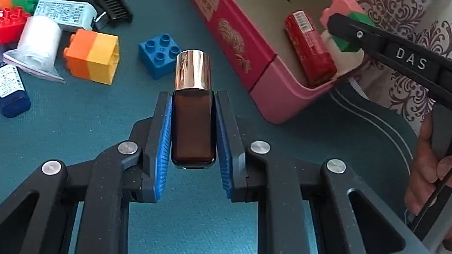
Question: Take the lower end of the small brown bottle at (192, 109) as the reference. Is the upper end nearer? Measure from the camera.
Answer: no

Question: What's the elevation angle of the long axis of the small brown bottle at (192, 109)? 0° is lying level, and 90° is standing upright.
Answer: 8 degrees

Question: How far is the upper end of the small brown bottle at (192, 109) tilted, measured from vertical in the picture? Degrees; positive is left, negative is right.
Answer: -1

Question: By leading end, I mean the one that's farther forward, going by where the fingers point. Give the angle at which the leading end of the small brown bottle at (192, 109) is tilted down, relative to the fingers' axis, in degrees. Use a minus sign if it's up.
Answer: -39

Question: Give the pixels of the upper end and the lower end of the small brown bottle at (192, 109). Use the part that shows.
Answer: (193, 49) and (190, 168)

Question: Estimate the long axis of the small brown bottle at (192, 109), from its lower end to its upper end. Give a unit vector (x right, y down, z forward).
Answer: [-0.03, -0.97, 0.25]

